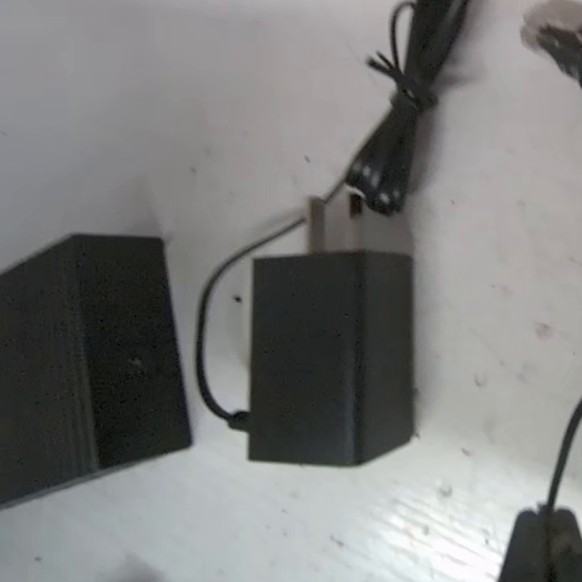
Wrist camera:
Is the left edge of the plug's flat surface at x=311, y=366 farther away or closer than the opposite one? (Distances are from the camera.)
Farther away.
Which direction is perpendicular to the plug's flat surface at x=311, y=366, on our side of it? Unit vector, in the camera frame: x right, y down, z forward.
x=-0.66, y=-0.01, z=-0.75
